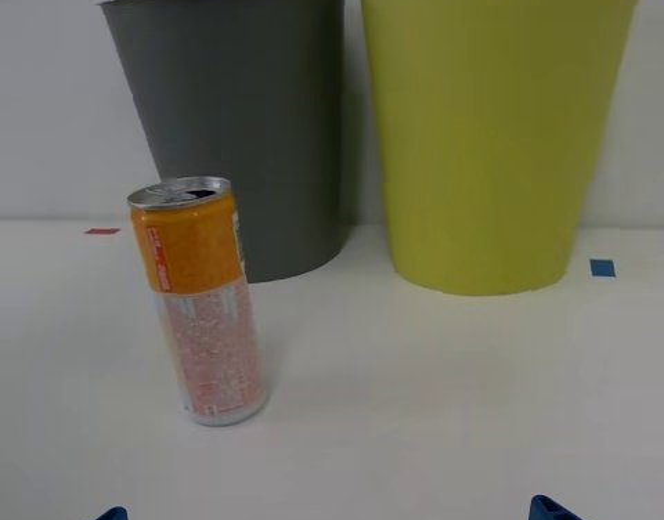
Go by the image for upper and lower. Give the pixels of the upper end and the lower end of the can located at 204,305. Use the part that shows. 174,178 and 232,423
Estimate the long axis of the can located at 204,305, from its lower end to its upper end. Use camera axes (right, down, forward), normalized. [-0.09, -0.92, -0.37]
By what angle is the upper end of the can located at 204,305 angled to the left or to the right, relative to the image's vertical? 13 deg to the left
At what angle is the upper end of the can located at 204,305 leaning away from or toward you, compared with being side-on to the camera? 26 deg toward me
